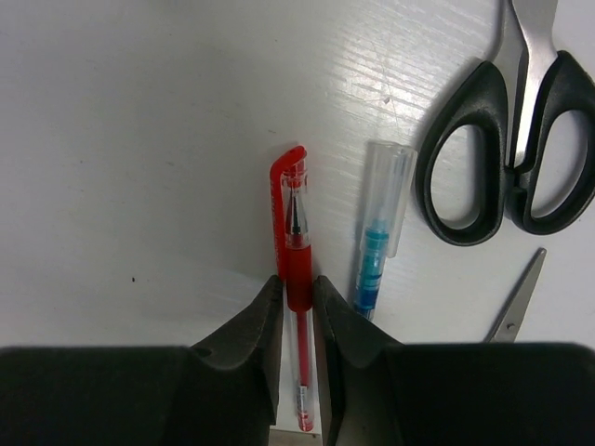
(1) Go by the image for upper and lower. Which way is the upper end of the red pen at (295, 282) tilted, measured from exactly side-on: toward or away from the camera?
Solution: toward
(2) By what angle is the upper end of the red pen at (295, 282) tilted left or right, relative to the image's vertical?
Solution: 4 degrees left
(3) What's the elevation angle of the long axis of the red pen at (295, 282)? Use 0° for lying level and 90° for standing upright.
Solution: 0 degrees
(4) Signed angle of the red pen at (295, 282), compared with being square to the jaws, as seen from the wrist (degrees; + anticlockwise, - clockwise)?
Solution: 3
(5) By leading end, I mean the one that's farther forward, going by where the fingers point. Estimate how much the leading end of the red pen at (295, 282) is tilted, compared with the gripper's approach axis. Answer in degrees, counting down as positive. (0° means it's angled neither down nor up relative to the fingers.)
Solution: -71
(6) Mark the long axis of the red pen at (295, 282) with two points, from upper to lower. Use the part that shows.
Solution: (285, 147) and (307, 431)
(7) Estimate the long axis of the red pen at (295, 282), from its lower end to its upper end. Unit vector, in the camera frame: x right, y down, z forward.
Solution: x=-0.06, y=-0.87, z=-0.48
